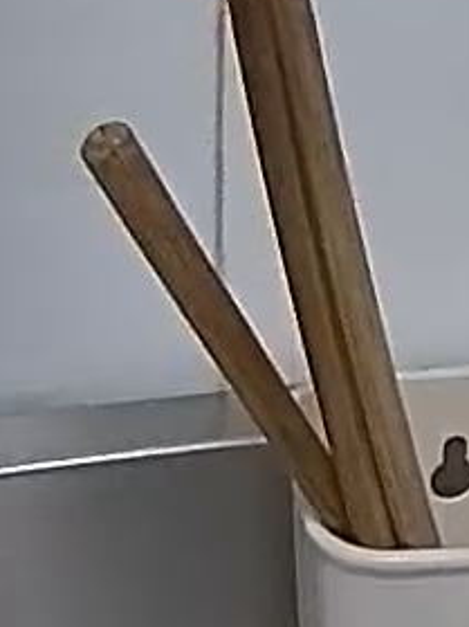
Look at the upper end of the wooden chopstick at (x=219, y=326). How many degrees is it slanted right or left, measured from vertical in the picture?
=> 33° left
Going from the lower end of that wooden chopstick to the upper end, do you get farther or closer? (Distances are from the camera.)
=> closer
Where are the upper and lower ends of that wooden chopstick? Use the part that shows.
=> (x=96, y=128) and (x=350, y=521)
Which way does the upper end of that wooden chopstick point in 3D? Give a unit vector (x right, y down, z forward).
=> [-0.43, -0.66, -0.61]
